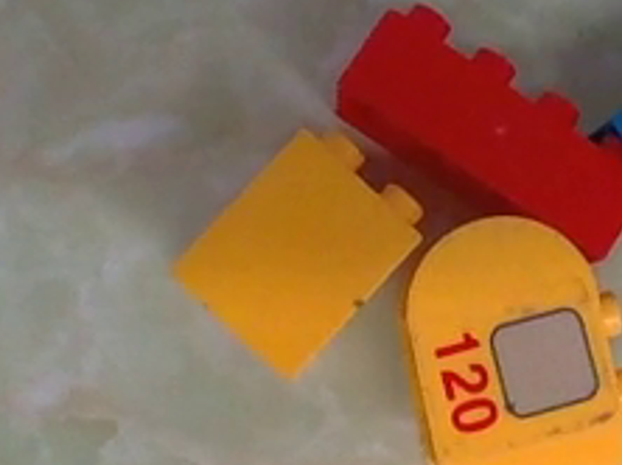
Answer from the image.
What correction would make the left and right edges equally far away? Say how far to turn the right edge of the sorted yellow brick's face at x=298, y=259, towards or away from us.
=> turn it 1° away from us
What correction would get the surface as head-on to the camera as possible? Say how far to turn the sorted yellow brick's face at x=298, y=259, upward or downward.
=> turn it 3° down
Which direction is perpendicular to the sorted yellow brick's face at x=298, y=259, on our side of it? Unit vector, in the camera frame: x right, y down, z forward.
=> [-0.01, -0.08, -1.00]
